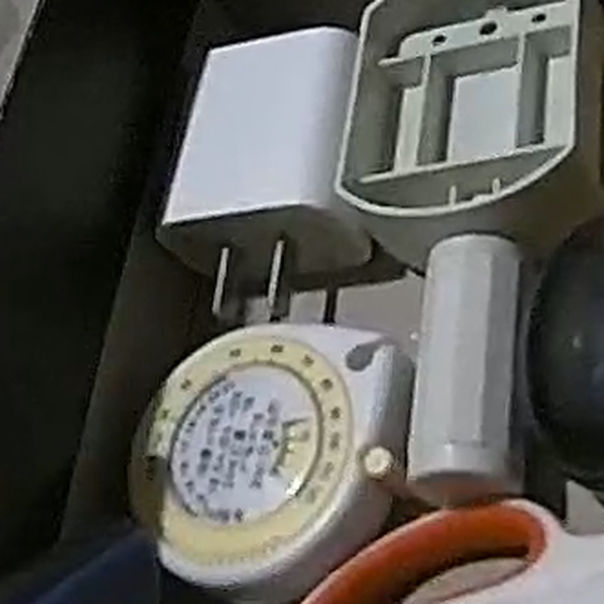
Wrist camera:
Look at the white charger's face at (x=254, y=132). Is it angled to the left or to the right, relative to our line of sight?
Left
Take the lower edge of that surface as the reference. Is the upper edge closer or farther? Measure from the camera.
Farther
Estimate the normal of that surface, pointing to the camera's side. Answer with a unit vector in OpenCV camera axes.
x=-0.46, y=-0.41, z=-0.79
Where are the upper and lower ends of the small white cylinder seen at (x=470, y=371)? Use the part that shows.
(x=479, y=233) and (x=462, y=508)
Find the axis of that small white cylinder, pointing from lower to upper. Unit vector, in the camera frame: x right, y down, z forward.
x=0.12, y=-0.90, z=0.43
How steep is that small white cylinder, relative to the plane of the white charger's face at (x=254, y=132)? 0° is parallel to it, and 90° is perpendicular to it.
1 degree
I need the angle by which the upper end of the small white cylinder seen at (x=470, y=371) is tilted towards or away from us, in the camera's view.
23 degrees away
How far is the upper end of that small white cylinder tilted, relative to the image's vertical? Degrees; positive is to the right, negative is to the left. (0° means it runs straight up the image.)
4
